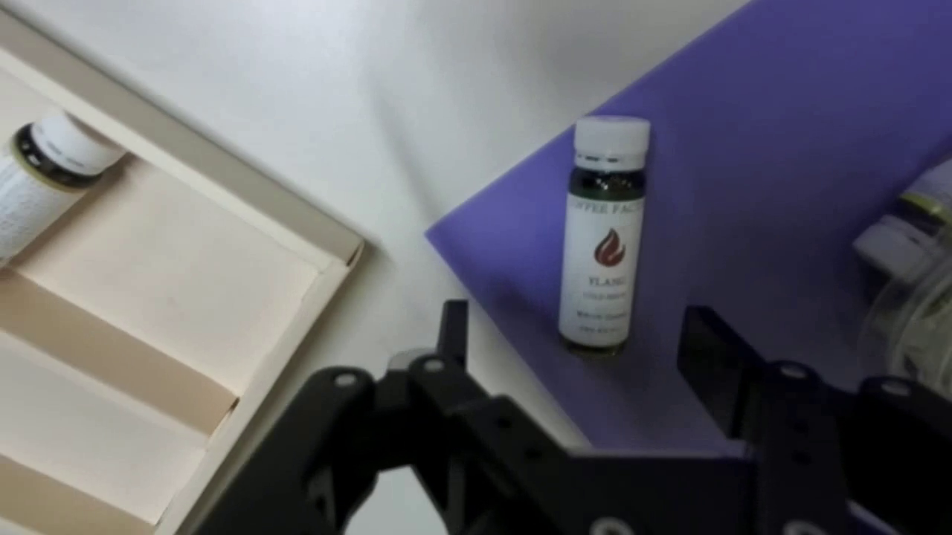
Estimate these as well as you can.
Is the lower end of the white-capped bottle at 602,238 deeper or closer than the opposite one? deeper
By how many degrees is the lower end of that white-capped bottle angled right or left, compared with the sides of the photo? 5° left
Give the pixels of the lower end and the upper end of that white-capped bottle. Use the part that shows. 591,357 and 614,116
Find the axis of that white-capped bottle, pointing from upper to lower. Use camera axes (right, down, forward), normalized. (-0.01, 0.94, 0.35)
